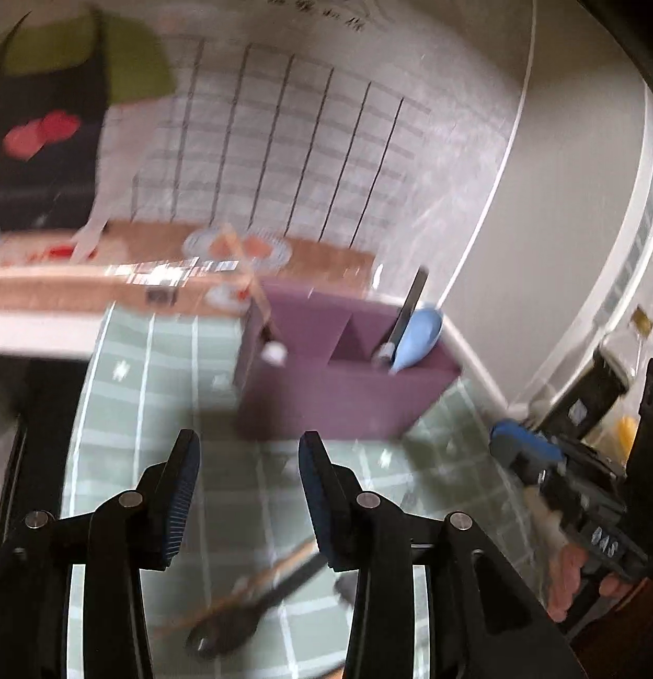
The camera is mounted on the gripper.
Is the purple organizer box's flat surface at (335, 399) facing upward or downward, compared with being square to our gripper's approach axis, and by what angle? down by 30°
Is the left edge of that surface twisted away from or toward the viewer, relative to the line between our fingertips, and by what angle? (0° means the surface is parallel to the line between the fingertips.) toward by 3°
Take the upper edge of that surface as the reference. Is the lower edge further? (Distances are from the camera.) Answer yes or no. yes
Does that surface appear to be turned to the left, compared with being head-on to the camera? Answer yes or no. no
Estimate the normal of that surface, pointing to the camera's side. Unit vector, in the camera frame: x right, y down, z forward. (0.23, 0.68, -0.69)
